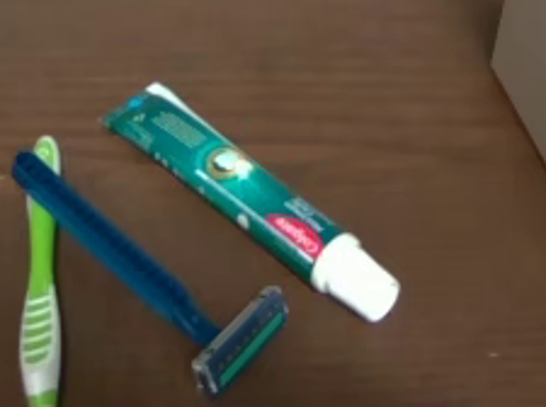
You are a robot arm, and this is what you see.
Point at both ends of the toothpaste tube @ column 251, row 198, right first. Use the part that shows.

column 389, row 310 and column 125, row 95

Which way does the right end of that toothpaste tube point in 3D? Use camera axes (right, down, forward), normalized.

[0.70, 0.54, -0.47]

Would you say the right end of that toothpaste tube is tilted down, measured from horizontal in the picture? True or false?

true

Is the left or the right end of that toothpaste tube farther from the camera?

the left end

